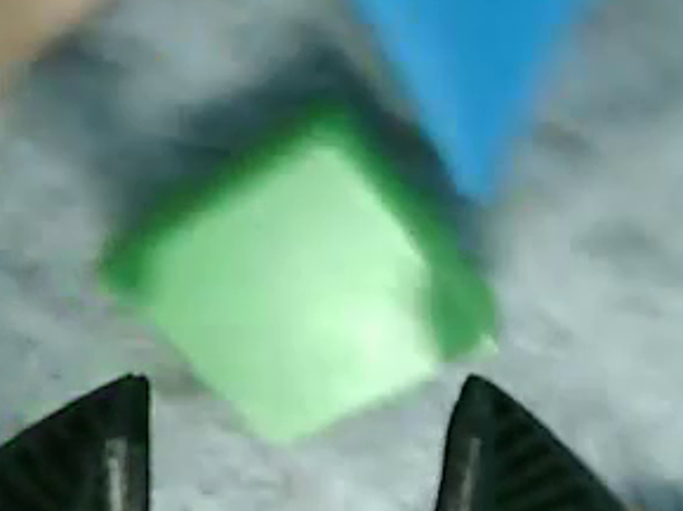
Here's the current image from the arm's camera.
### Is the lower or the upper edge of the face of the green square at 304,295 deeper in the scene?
lower

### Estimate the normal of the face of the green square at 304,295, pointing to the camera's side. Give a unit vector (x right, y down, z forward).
[-0.02, 0.59, -0.81]

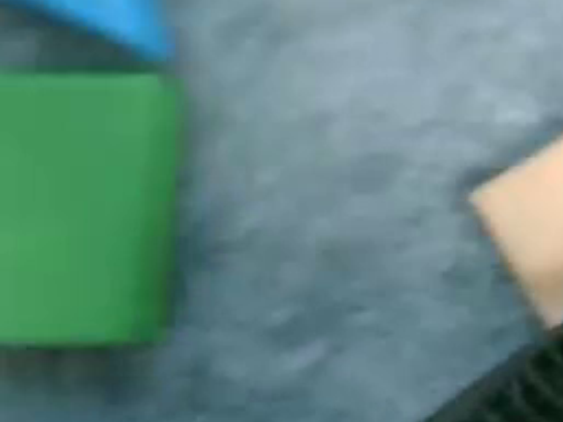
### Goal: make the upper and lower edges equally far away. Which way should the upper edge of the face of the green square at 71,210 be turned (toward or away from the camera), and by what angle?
turn it toward the camera by 6 degrees

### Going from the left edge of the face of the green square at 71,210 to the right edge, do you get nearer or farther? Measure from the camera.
nearer

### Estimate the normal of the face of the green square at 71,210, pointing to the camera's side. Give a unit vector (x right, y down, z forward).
[-0.37, -0.09, -0.93]

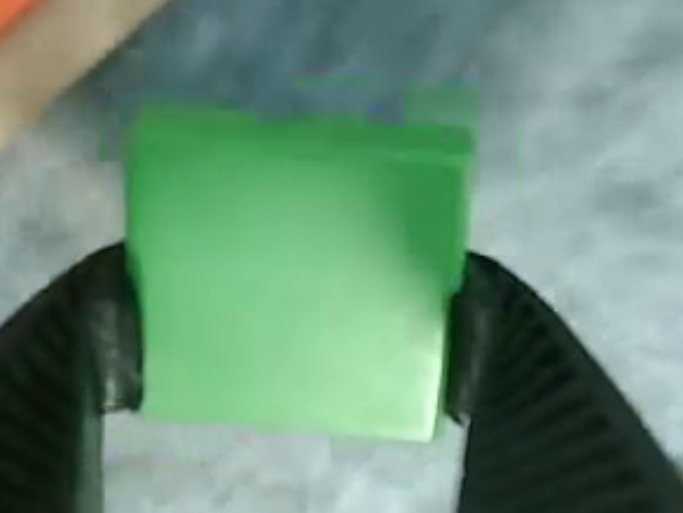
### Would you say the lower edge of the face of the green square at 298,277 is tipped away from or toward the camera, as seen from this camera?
away

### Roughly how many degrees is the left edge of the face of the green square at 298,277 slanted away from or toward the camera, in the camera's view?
away by 4 degrees

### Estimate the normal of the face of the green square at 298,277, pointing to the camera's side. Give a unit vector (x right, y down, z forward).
[-0.03, 0.37, -0.93]

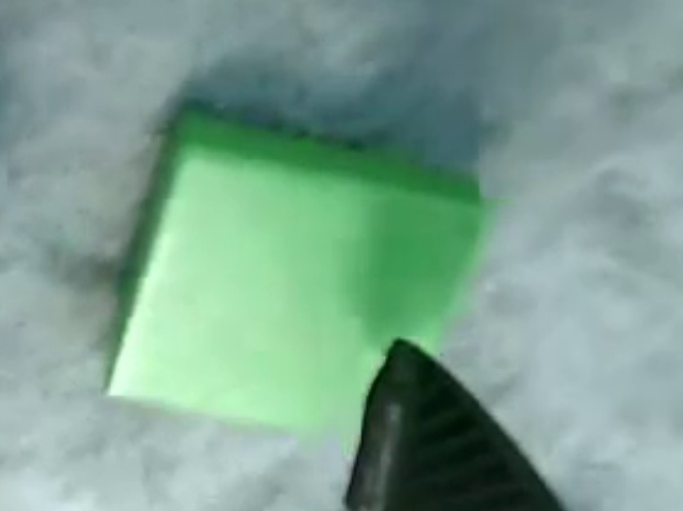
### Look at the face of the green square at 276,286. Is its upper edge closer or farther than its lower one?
closer

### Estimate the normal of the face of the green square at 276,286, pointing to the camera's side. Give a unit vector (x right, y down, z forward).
[0.16, 0.53, -0.83]

